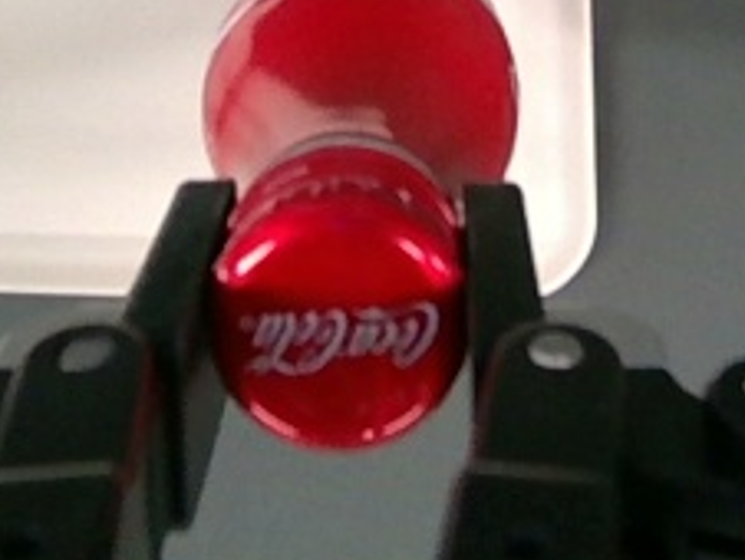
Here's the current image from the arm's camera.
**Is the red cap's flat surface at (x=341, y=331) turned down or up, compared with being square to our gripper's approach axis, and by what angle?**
4 deg up.

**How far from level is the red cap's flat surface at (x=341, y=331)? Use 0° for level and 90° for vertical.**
13 deg.

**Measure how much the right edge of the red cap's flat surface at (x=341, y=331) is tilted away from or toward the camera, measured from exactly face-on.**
0 deg.

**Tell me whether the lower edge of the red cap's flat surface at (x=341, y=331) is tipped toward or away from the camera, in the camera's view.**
Away.

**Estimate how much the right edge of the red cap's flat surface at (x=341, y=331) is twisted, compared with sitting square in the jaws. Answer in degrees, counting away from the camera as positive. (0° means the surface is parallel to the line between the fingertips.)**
3

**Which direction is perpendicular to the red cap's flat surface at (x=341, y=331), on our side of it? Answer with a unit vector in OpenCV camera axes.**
[0.02, 0.39, -0.92]

